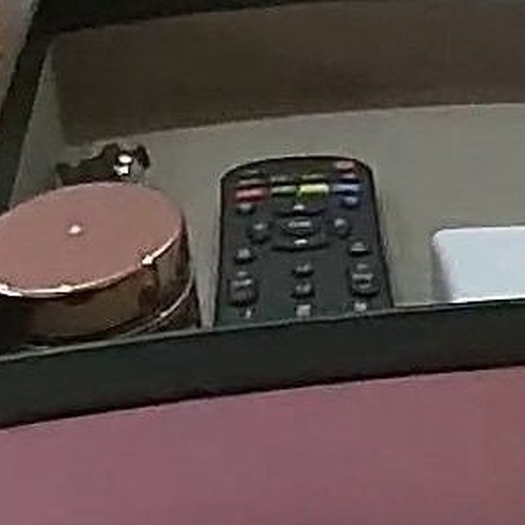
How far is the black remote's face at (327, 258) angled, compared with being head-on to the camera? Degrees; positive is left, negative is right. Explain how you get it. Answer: Normal (right, down, forward): x=-0.07, y=-0.87, z=-0.49
Result: 3
